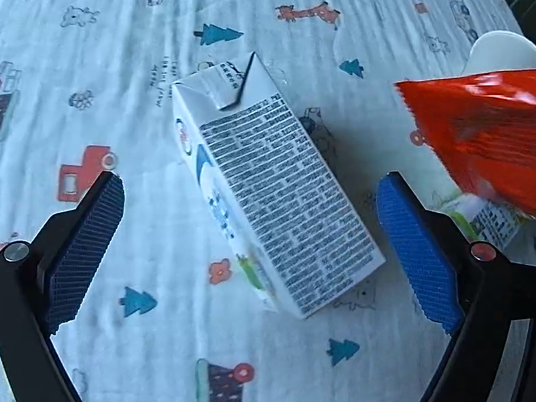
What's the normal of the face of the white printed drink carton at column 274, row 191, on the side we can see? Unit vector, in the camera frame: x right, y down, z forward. x=0.19, y=-0.24, z=-0.95
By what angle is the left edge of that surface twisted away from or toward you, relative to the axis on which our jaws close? toward by 8 degrees
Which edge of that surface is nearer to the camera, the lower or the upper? lower
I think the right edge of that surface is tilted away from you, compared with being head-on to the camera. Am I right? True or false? true
